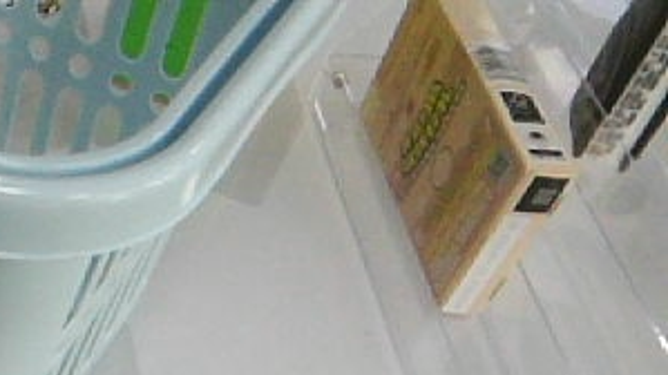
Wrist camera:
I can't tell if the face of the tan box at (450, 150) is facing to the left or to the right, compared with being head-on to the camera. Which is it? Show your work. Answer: Normal (right, down, forward): (-0.90, -0.10, -0.42)
Result: Left
